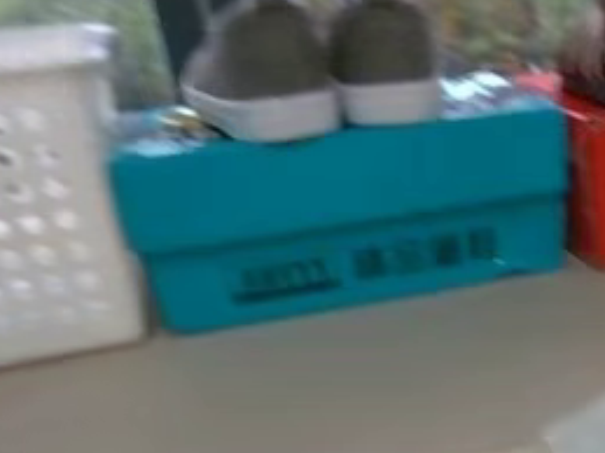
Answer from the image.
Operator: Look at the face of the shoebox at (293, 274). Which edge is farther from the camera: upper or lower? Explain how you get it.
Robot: Normal (right, down, forward): (0.13, 0.42, -0.90)
Result: lower
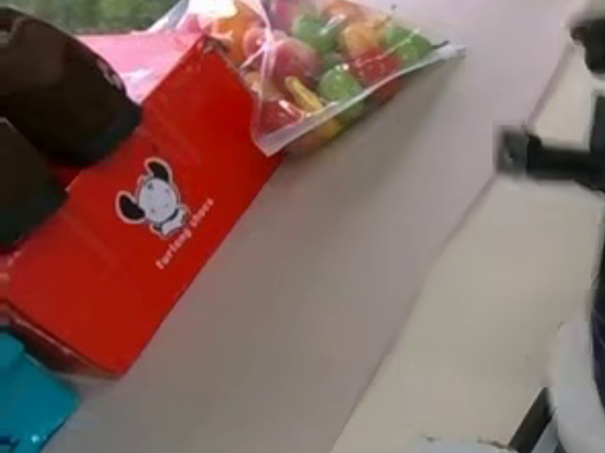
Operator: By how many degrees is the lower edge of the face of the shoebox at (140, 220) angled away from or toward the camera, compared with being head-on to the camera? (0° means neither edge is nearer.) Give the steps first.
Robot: Normal (right, down, forward): (0.70, 0.05, -0.71)
Result: away by 2°
